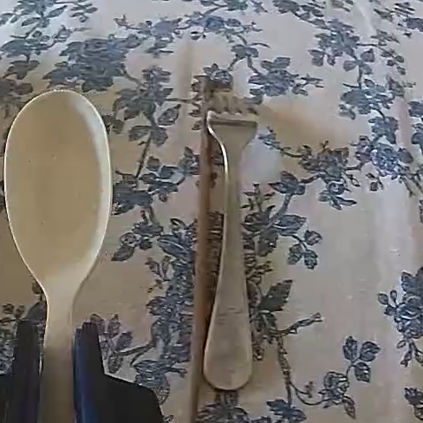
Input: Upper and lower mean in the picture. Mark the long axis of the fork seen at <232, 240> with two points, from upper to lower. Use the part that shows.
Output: <230, 91> and <224, 389>
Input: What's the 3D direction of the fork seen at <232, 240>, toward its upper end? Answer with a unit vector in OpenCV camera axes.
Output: (0.03, -0.76, 0.65)
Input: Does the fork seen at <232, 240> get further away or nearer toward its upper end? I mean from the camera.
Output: Further away.
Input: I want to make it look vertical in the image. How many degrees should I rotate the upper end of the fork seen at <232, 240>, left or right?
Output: Turn it left by 1°.
